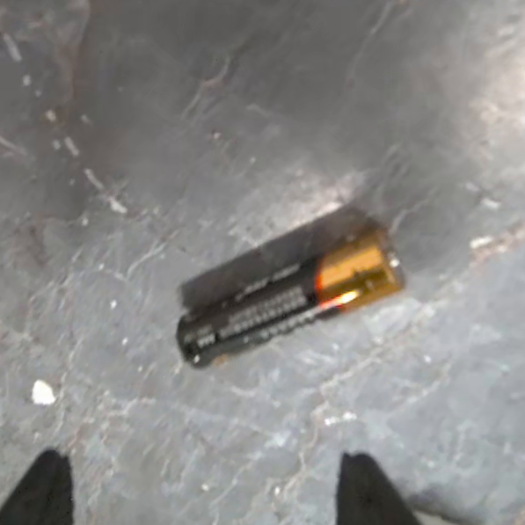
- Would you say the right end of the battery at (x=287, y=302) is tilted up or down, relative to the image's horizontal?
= up
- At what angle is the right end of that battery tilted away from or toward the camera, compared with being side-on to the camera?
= 27 deg toward
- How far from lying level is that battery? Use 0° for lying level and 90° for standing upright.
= 2 deg
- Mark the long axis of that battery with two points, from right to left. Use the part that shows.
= (x=396, y=257) and (x=179, y=347)
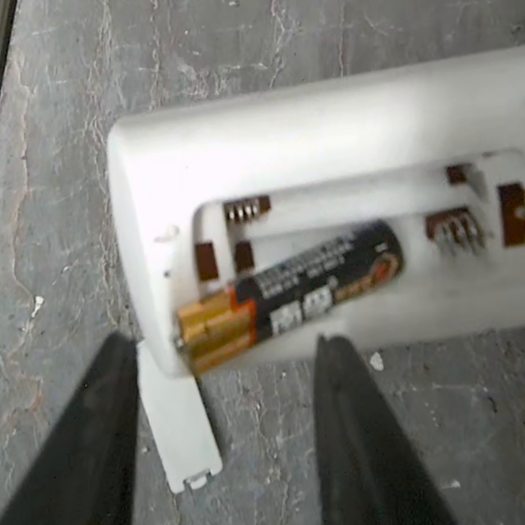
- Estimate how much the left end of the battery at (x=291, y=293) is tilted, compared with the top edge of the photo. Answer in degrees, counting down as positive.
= 26
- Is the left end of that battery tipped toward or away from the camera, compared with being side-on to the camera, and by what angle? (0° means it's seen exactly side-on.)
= 8 deg toward
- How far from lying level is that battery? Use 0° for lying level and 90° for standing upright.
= 3 deg
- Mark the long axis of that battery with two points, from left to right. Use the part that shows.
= (x=180, y=346) and (x=398, y=241)
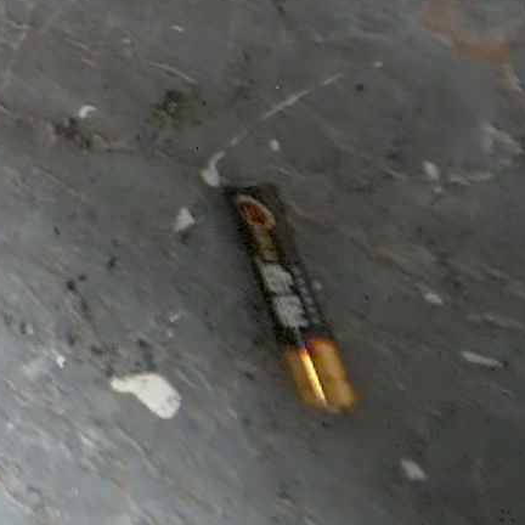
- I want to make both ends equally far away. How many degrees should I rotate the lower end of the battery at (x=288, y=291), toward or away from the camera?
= turn it 2 deg toward the camera
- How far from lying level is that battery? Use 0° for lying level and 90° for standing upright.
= 0 deg
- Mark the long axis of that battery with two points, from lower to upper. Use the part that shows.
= (x=332, y=411) and (x=248, y=184)
